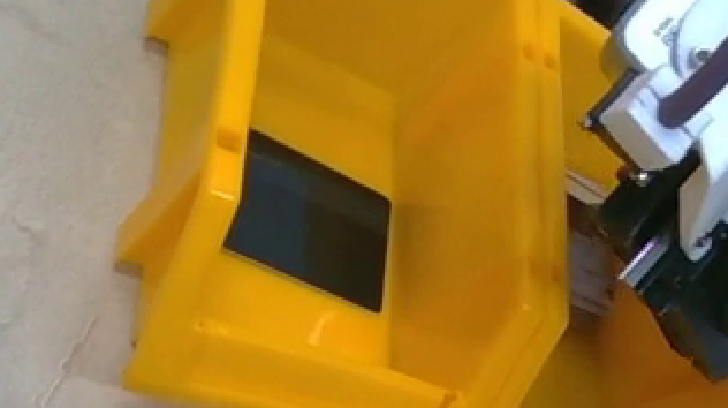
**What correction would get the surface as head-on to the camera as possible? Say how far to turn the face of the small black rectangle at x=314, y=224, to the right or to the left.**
Turn it to the left by 34 degrees

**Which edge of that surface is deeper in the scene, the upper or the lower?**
The upper edge

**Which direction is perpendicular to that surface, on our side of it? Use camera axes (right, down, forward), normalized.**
[0.54, -0.44, -0.72]

